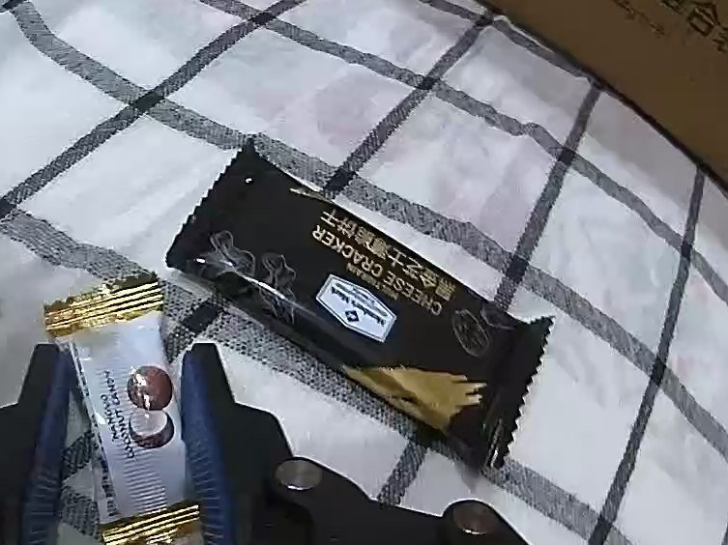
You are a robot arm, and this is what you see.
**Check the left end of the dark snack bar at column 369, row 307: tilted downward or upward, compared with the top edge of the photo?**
upward

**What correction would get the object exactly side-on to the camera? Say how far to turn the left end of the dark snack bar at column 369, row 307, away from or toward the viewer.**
turn it away from the viewer by 2°

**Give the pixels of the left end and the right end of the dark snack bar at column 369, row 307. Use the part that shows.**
column 203, row 195 and column 530, row 421

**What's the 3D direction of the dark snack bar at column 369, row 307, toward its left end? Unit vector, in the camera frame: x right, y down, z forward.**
(-0.83, -0.55, 0.01)

